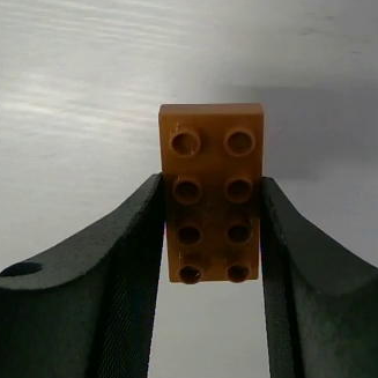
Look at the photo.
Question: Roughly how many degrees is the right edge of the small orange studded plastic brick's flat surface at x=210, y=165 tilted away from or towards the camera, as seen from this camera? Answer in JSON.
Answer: {"direction": "towards", "degrees": 2}

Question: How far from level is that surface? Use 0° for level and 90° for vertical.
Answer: 3 degrees

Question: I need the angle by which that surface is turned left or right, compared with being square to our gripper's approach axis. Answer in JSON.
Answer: {"direction": "right", "degrees": 1}

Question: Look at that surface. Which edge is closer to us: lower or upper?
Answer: upper

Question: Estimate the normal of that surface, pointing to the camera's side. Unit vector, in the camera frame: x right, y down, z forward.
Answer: x=-0.08, y=0.42, z=-0.90

